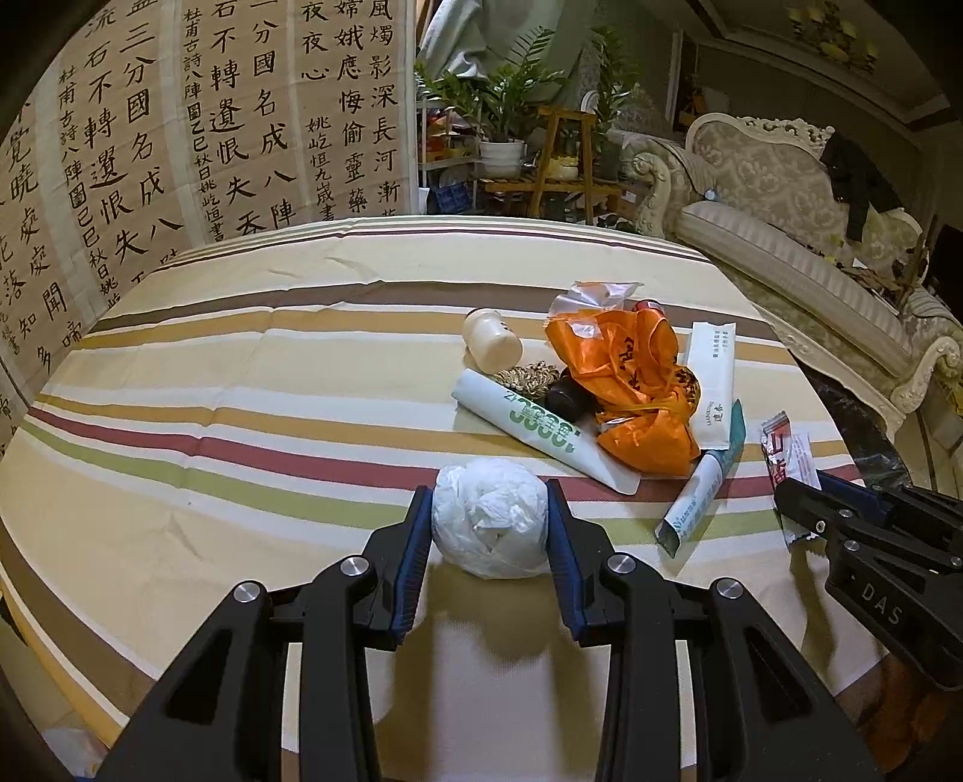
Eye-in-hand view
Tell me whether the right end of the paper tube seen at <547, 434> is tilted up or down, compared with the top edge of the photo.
Down.
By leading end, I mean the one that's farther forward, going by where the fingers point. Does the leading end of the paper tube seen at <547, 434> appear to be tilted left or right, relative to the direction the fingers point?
Left.
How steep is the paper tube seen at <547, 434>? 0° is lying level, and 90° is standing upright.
6°.
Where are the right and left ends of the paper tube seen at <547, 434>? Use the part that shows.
<637, 489> and <457, 379>
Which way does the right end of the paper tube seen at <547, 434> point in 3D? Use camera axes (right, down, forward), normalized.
(0.81, 0.49, -0.32)
